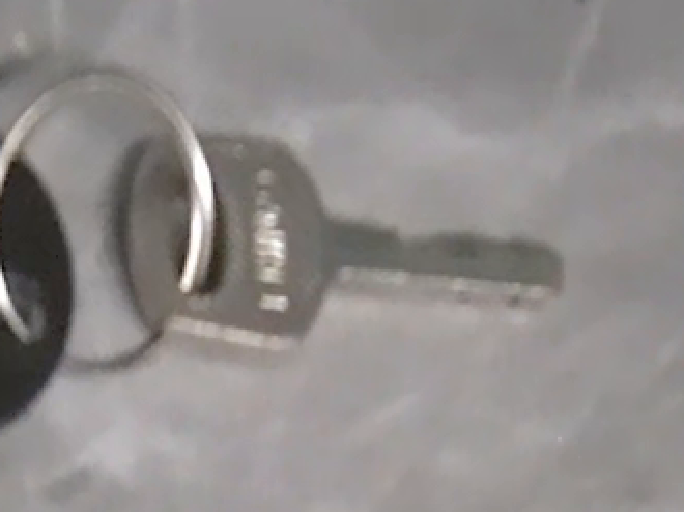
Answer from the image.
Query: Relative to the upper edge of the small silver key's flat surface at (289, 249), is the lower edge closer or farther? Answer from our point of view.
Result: closer
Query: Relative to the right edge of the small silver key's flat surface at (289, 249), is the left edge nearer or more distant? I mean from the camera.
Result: nearer
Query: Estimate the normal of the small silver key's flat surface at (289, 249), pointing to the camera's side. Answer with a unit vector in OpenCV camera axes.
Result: [0.45, -0.44, -0.78]
